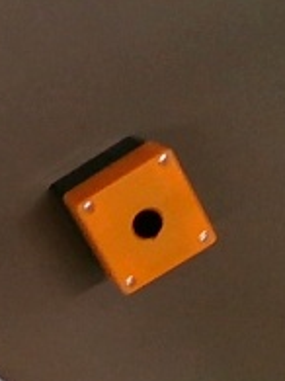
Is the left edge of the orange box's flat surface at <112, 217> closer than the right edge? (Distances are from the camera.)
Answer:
Yep.
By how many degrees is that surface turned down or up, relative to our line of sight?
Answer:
17° down.
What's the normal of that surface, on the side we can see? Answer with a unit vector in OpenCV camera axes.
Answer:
[0.38, 0.24, -0.89]
